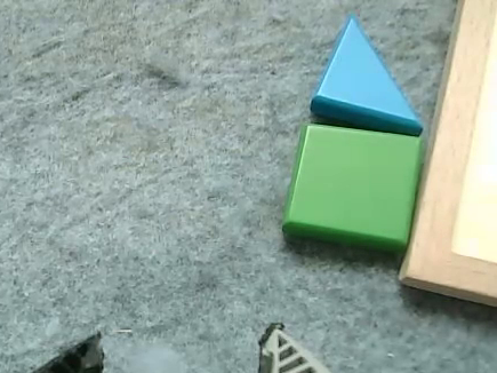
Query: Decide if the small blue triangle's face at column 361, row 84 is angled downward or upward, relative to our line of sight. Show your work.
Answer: Normal (right, down, forward): x=0.00, y=-0.41, z=-0.91
Result: up
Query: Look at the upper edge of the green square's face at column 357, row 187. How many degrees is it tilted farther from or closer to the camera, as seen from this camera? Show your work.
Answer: Normal (right, down, forward): x=0.01, y=-0.40, z=-0.91
Result: farther by 24 degrees
